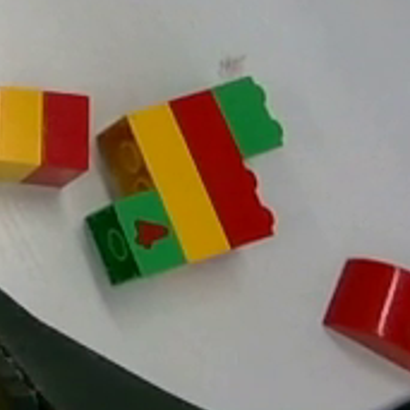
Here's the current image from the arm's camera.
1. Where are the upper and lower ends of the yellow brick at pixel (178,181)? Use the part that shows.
(146,108) and (211,257)
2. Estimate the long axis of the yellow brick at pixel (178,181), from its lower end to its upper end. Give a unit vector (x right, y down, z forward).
(-0.37, -0.93, 0.03)
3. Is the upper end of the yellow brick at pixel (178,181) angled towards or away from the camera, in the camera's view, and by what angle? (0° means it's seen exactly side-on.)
3° away
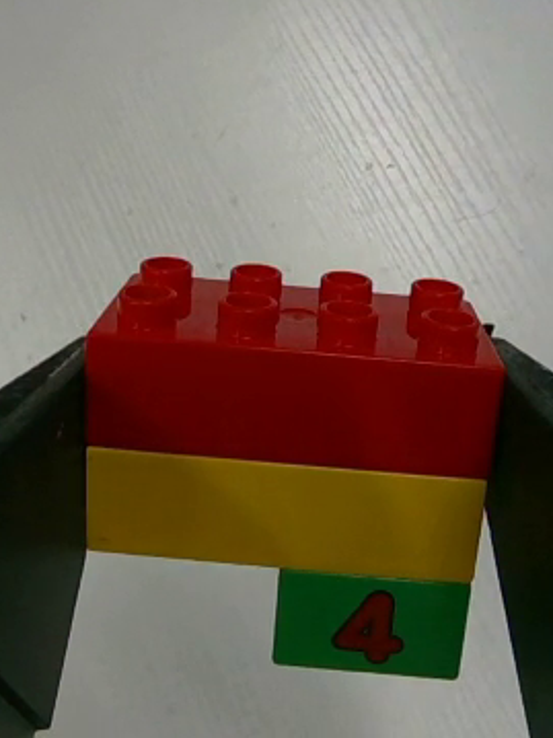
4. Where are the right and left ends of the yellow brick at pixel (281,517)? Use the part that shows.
(482,539) and (81,494)
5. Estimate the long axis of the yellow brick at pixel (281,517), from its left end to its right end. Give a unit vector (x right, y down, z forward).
(0.99, 0.10, -0.08)
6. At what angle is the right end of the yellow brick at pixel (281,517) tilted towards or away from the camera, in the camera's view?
4° towards
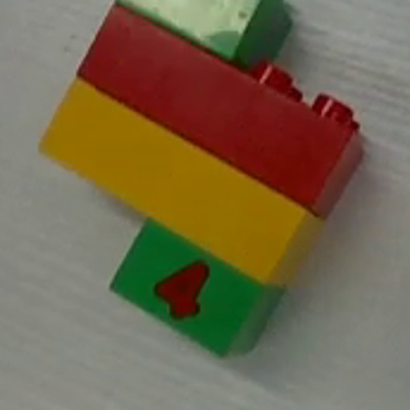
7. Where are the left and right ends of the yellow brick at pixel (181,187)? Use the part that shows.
(57,112) and (302,260)
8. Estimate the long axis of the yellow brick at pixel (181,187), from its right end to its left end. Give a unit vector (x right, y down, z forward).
(-0.83, -0.50, 0.26)
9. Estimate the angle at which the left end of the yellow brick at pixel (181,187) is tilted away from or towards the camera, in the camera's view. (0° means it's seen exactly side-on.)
17° away
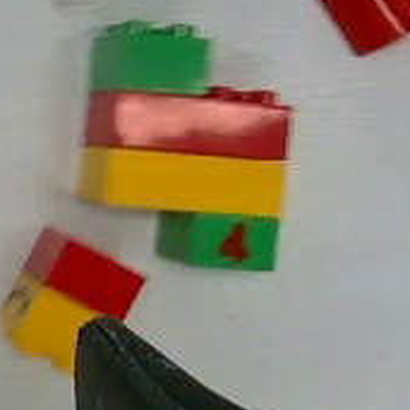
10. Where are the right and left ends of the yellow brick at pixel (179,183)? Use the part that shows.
(284,193) and (79,173)
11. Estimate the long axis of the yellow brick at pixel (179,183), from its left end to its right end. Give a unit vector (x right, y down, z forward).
(0.90, 0.09, 0.42)
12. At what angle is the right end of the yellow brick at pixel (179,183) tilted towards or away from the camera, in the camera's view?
23° away
